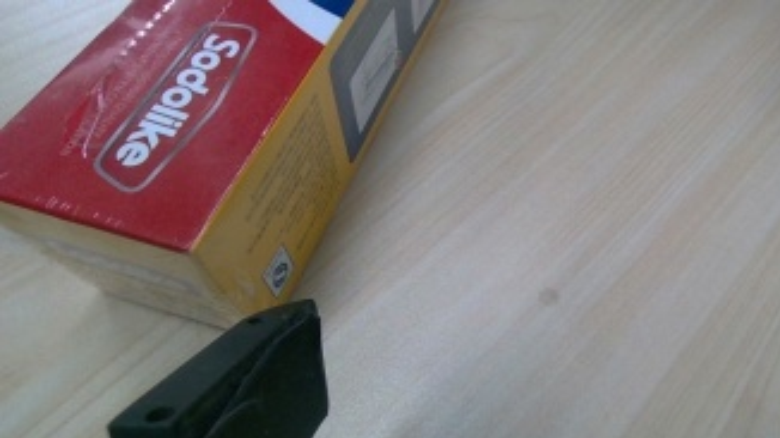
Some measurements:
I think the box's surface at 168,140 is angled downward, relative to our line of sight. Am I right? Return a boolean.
false
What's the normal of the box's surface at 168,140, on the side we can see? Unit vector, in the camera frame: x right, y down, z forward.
(-0.05, -0.53, -0.85)
